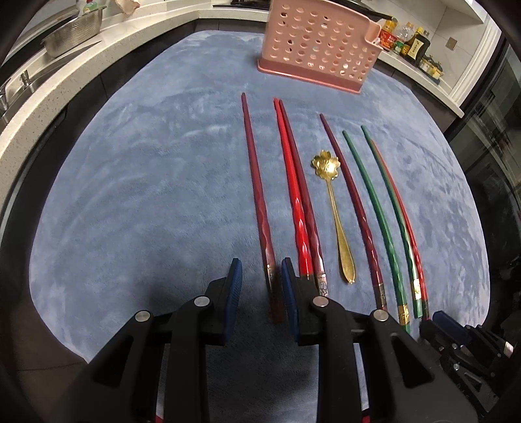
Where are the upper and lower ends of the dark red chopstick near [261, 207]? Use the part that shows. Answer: [243, 92] and [278, 322]
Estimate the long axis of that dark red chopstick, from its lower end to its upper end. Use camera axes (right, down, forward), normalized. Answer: x=-0.14, y=-0.90, z=0.41
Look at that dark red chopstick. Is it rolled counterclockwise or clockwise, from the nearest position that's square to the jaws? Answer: counterclockwise
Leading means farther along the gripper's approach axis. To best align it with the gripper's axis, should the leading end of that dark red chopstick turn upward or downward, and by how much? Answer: turn it downward by 50 degrees
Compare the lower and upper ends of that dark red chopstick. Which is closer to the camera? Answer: the lower end
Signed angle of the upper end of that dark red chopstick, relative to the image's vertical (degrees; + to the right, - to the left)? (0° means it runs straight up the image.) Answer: -9
